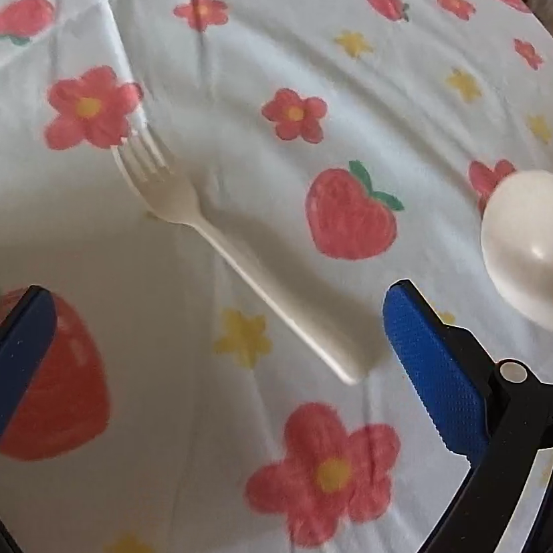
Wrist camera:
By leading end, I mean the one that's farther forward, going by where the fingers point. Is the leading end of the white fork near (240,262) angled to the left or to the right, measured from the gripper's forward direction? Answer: To the left.
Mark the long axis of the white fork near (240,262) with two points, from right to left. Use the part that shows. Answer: (364,376) and (120,142)
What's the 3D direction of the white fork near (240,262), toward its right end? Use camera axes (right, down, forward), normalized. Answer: (0.73, 0.69, -0.01)
